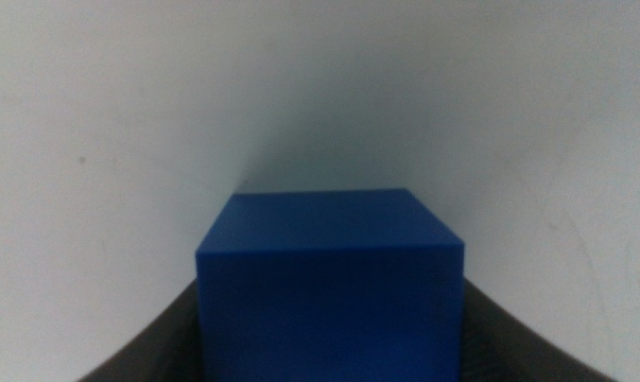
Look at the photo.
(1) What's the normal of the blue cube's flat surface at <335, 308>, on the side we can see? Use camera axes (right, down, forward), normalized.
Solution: [0.06, 0.13, -0.99]
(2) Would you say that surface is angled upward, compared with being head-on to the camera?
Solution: no
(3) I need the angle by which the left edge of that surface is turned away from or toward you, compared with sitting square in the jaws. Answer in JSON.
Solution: {"direction": "toward", "degrees": 3}
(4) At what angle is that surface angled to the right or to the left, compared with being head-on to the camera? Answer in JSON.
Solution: {"direction": "right", "degrees": 6}
